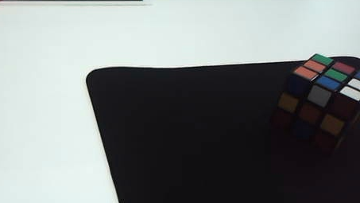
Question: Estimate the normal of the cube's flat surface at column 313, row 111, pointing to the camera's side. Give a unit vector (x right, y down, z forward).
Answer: x=-0.60, y=0.40, z=-0.70

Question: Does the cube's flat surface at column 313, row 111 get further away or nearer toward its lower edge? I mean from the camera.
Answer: further away

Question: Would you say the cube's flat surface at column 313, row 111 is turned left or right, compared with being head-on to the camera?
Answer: left

